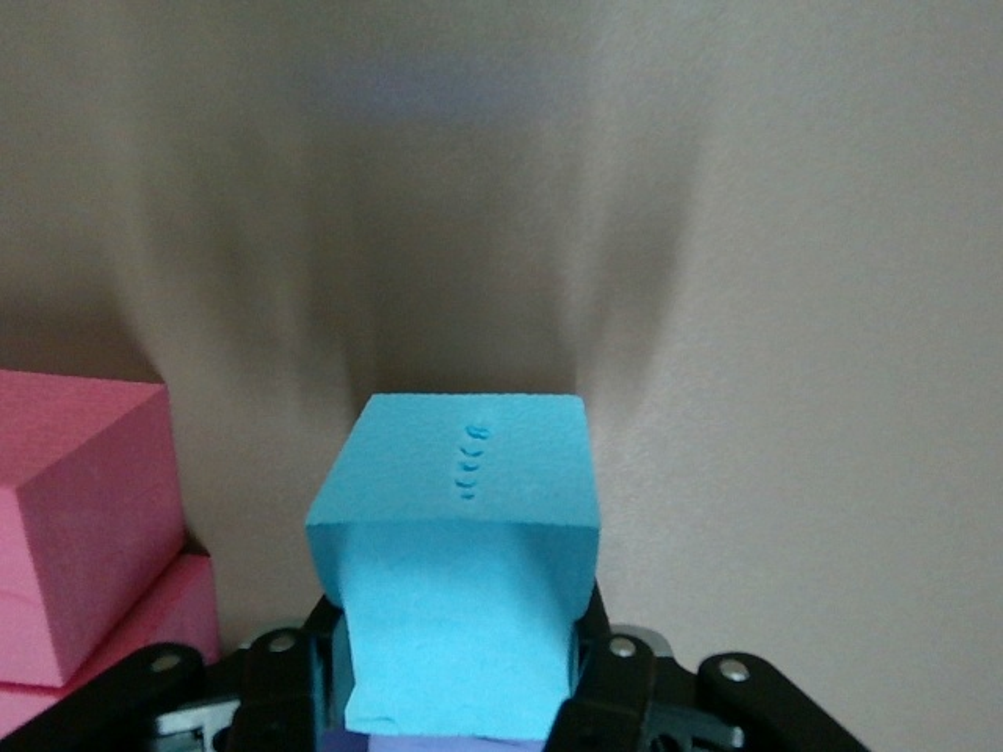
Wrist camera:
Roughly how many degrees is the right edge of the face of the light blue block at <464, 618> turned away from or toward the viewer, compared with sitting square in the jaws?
Toward the viewer by 2°
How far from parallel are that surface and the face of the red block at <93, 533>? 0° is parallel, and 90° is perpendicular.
89°
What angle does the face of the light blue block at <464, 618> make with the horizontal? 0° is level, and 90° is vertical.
2°
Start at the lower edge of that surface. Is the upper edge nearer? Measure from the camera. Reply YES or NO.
YES
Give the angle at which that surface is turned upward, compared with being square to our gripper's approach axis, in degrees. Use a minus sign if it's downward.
-18
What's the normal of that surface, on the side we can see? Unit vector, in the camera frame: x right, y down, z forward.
x=-0.04, y=0.38, z=-0.92
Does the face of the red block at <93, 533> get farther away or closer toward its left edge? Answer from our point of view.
Closer
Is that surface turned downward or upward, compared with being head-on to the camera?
Downward
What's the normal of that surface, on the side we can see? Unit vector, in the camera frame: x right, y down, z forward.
x=1.00, y=0.09, z=-0.03
